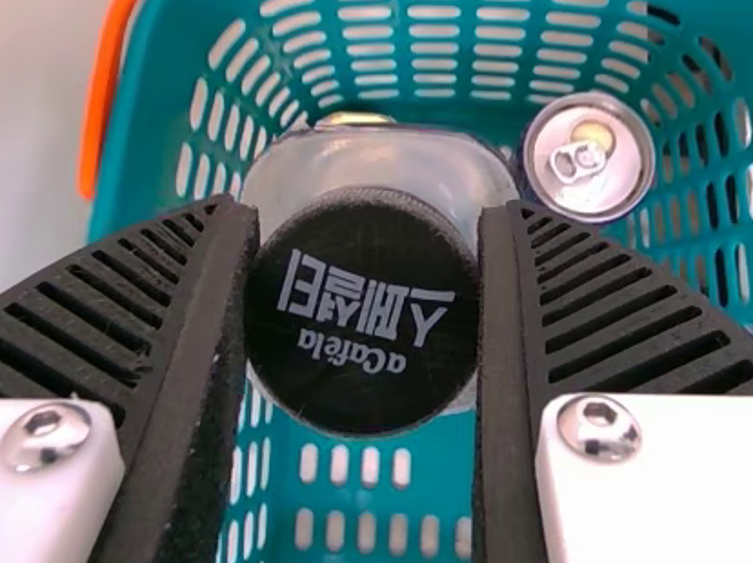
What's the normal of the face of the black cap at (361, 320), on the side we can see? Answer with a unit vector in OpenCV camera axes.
x=-0.09, y=0.17, z=-0.98
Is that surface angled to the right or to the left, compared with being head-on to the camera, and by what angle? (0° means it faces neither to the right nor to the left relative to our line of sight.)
To the left by 7 deg
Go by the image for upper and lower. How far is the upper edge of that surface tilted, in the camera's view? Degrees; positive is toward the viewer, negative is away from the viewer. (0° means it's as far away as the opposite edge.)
13
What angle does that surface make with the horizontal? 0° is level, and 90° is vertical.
13 deg
